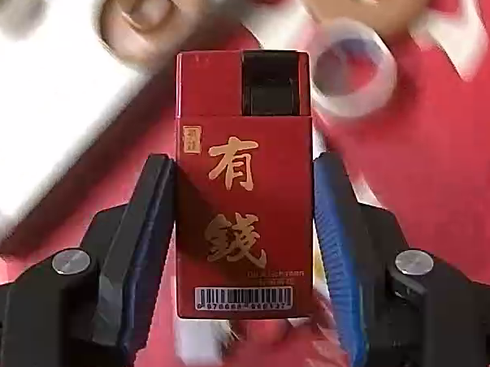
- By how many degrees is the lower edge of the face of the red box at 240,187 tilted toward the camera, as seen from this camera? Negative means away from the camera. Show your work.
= Normal (right, down, forward): (0.01, 0.04, -1.00)
Result: -3
